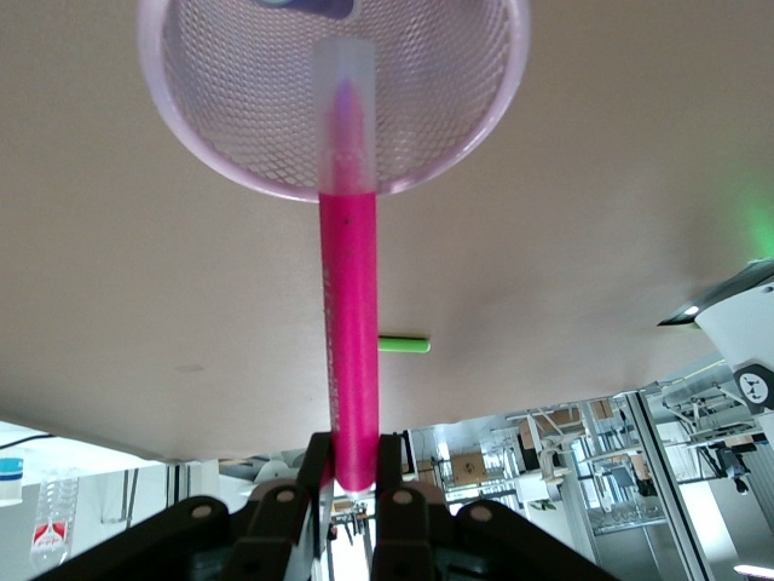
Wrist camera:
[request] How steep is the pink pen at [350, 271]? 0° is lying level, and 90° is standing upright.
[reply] 44 degrees.
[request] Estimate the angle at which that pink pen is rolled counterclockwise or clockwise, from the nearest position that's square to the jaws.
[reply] 0 degrees.
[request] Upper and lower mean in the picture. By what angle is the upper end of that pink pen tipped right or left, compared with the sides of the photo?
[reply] 2 degrees left.
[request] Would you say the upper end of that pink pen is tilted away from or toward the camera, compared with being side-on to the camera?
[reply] Toward the camera.
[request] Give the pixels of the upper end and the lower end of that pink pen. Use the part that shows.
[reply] [341, 38] and [359, 495]
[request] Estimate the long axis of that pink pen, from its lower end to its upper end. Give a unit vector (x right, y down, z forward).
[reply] (-0.01, -0.94, -0.34)
